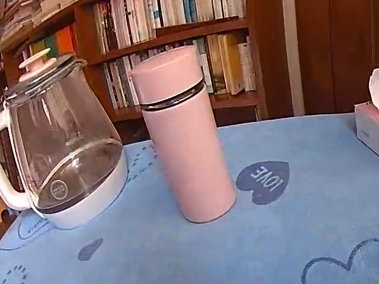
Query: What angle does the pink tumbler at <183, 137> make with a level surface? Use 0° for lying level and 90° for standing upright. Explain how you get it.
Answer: Ends: lower <211, 220>; upper <164, 52>
Axis, upper to lower (right, down, forward): [0.28, 0.87, 0.41]
Up: [-0.30, -0.86, -0.40]
Result: 88 deg.
